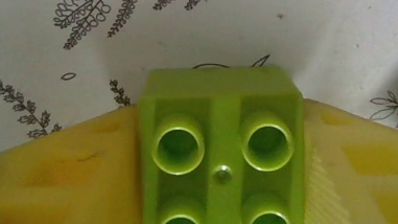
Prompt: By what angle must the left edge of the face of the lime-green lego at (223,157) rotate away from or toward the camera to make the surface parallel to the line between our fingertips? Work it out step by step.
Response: Normal (right, down, forward): [0.00, 0.28, -0.96]
Line between the fingertips: [1.00, -0.01, -0.05]
Result: turn it 3 degrees away from the camera

